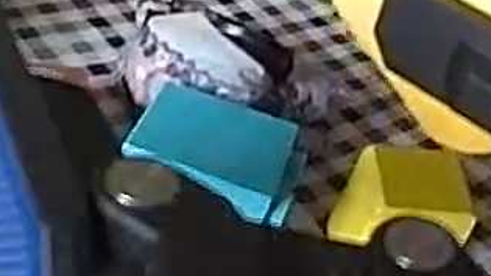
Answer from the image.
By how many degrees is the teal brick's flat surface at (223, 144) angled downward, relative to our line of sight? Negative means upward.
-51

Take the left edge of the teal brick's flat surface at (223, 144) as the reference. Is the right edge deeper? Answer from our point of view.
Yes.

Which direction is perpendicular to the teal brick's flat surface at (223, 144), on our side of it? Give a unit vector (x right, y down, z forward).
[0.27, -0.76, -0.59]

